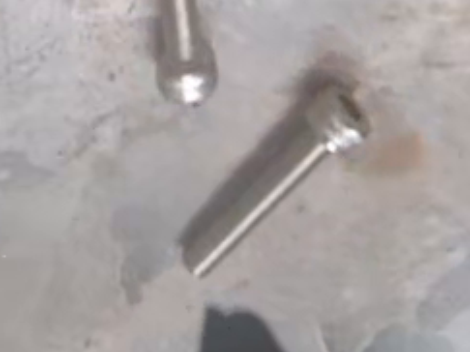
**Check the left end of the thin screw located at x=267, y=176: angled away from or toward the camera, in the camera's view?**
Away.

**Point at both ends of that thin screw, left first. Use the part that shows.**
x=182, y=260 and x=350, y=93

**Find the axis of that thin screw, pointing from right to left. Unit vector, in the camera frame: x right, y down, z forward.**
[-0.68, 0.60, 0.42]

